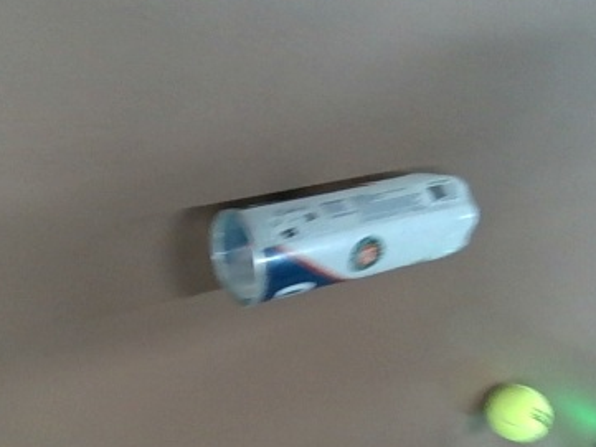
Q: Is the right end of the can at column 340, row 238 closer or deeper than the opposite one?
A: Deeper
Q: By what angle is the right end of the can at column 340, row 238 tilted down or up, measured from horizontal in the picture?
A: 13° up
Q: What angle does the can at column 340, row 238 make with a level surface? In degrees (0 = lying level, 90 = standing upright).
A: 0°
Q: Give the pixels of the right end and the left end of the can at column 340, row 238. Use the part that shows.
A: column 477, row 205 and column 213, row 268
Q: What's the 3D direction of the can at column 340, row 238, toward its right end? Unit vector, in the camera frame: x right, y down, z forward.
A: [0.85, -0.18, 0.50]
